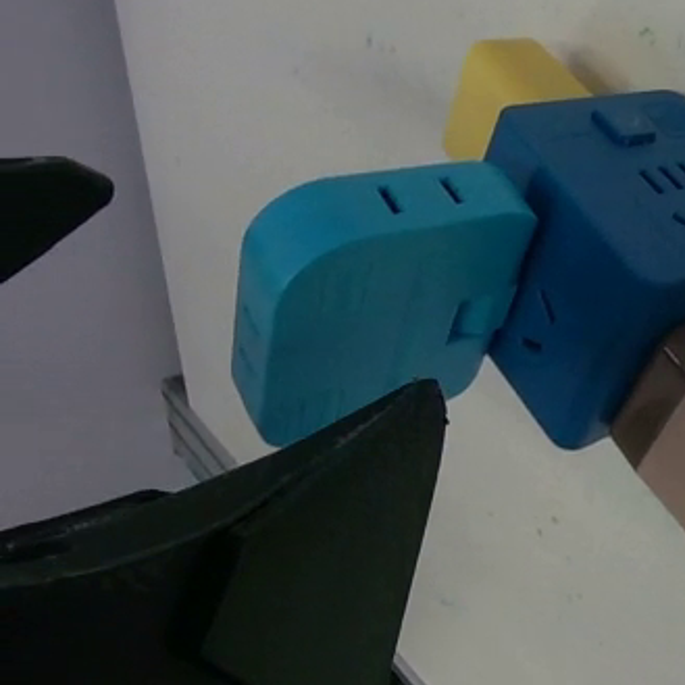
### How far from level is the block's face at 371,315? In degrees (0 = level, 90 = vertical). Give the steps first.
Normal (right, down, forward): [0.43, 0.67, -0.60]
Up: [-0.89, 0.27, -0.36]
Result: 90°

